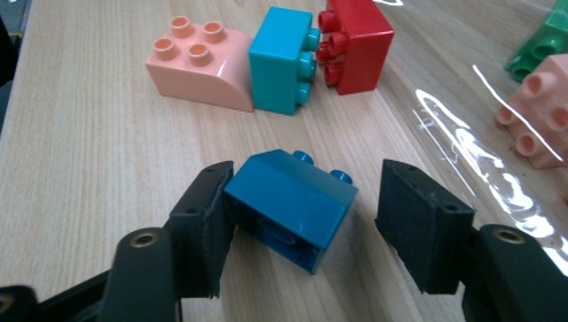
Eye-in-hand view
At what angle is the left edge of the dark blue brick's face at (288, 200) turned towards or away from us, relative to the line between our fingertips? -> away by 6°
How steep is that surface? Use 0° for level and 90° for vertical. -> 5°
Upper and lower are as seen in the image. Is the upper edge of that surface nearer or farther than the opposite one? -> farther
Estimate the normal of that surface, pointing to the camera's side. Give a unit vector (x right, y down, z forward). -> [-0.10, -0.53, -0.84]
